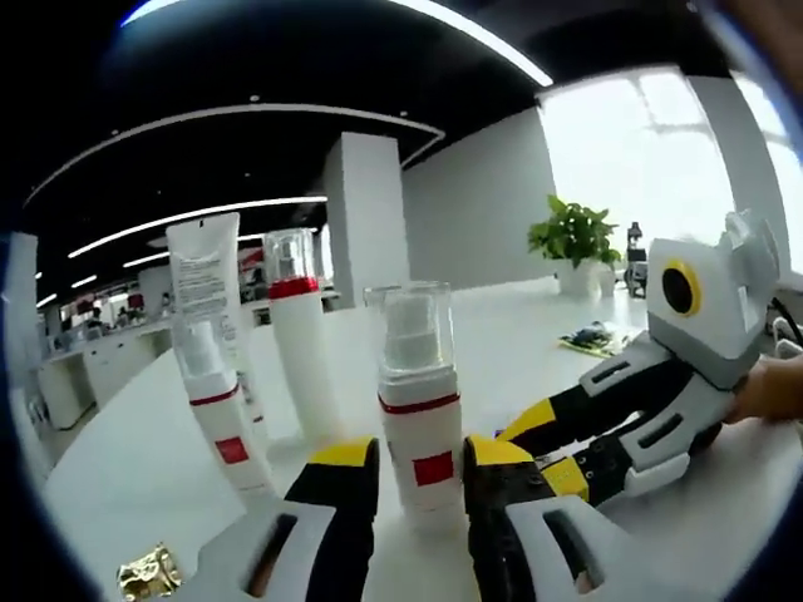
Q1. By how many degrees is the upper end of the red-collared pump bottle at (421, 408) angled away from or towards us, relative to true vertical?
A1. 3 degrees away

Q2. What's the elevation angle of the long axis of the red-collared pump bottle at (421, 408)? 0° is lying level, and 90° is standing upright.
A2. 86 degrees

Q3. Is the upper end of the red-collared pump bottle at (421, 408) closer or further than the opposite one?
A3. closer

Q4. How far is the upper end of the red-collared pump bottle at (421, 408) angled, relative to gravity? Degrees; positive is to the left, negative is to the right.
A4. 2

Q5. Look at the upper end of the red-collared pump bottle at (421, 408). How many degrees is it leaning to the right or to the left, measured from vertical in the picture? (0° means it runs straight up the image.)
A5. 7 degrees left

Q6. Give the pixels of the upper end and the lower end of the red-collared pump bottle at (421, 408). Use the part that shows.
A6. (406, 283) and (437, 531)

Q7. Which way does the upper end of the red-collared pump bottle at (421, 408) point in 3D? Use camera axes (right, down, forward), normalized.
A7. (-0.12, -0.99, -0.07)

